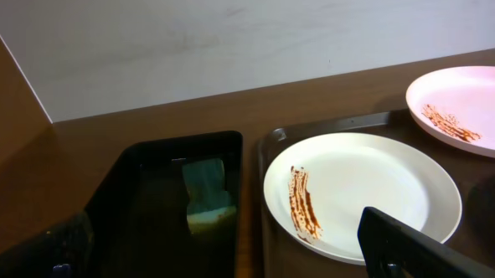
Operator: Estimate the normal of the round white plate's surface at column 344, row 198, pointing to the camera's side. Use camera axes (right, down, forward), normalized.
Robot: x=-0.17, y=-0.82, z=-0.55
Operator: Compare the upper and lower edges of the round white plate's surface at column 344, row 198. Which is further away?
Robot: upper
